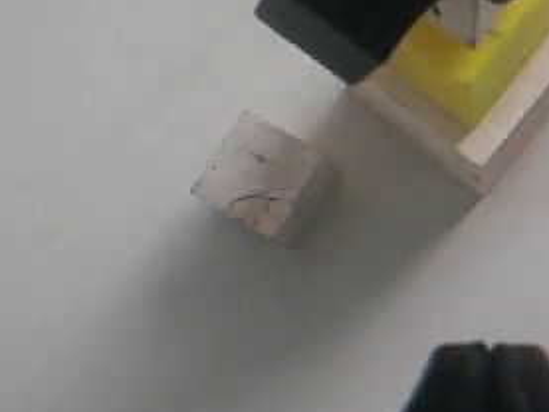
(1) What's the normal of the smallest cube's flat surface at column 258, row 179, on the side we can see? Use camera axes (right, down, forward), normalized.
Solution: [-0.21, -0.15, -0.97]
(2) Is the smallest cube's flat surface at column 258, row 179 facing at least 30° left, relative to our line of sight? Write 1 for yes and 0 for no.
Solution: 0
